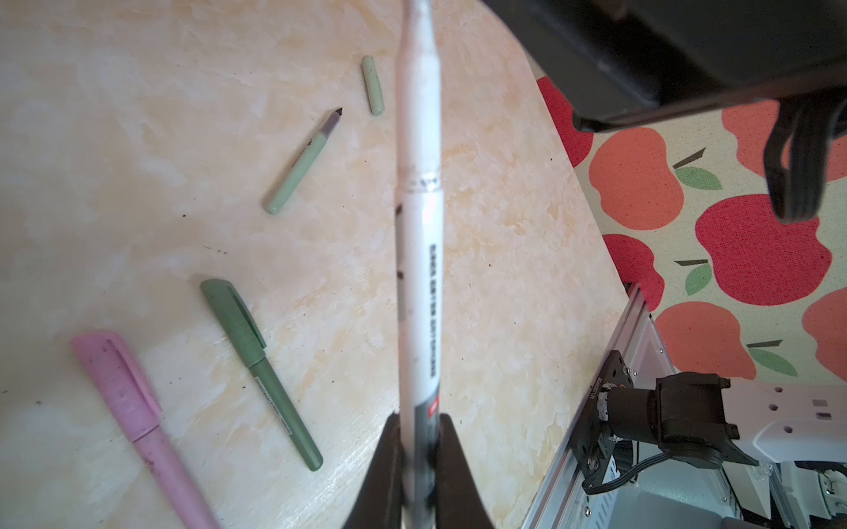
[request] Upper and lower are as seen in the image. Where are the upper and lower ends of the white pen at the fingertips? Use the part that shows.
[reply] (417, 0) and (419, 528)
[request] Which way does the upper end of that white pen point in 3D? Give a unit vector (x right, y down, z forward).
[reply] [0.00, -0.95, -0.31]
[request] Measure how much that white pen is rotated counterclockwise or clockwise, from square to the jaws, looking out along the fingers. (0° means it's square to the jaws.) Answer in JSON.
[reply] {"direction": "none", "degrees": 0}
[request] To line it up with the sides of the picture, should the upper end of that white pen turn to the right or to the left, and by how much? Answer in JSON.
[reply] {"turn": "none", "degrees": 0}
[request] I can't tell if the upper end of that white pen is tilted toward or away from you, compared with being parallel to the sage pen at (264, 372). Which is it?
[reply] Toward
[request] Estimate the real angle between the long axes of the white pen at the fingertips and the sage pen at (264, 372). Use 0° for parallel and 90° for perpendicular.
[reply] 28 deg
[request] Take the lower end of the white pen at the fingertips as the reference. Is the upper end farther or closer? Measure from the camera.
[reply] Closer
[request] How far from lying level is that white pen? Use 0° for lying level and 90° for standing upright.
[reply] 27 deg
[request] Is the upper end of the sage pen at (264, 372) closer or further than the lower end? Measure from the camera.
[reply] Closer
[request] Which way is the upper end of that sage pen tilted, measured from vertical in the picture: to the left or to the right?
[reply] Left
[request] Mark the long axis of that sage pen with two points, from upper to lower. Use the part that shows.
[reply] (211, 277) and (318, 468)
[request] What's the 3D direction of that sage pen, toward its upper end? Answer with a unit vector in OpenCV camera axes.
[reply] [-0.45, -0.88, -0.13]
